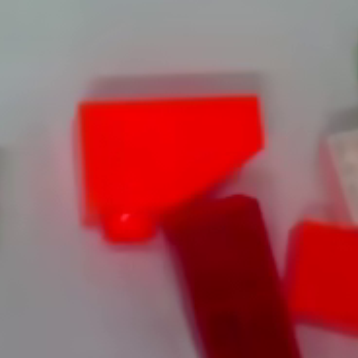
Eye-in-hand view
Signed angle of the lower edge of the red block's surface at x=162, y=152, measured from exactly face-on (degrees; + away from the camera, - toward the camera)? -11
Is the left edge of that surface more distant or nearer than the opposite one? nearer
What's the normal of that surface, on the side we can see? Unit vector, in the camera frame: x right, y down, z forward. x=0.17, y=-0.18, z=-0.97
